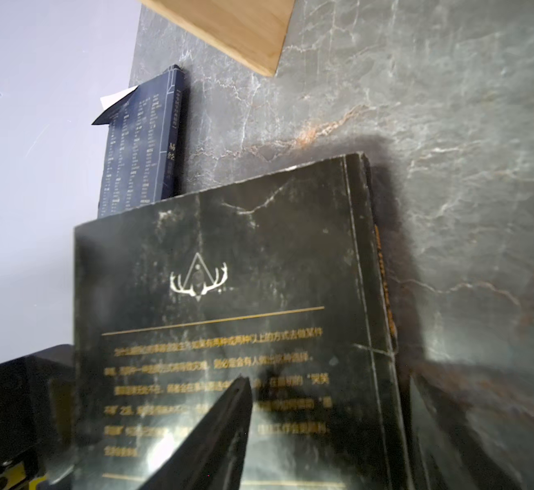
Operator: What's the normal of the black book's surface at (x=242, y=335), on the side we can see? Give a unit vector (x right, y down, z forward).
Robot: x=-0.48, y=-0.14, z=-0.87
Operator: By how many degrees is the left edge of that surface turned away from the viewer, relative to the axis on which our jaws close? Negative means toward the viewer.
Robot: 17
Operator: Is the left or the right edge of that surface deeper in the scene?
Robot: left
